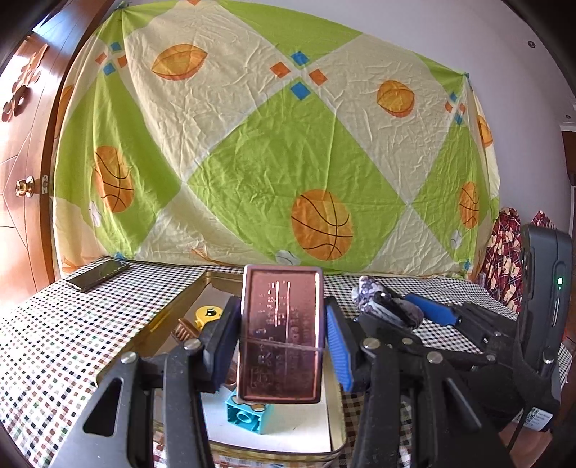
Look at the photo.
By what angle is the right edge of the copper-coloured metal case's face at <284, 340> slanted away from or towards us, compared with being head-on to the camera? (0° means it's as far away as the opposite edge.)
Away by 2°.
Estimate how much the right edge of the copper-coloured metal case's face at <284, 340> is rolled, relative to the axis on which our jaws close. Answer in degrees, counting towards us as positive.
0
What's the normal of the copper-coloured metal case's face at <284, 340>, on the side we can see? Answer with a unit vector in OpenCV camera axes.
[0.04, -0.53, -0.85]
